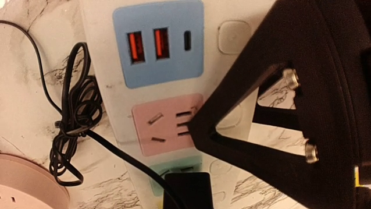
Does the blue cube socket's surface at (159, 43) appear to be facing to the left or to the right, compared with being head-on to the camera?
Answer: to the right
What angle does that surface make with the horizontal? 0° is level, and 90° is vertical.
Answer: 2 degrees
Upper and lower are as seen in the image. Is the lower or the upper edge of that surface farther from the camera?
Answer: the lower edge
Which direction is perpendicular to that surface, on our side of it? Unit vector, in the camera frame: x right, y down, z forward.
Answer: x=0.27, y=0.55, z=-0.79
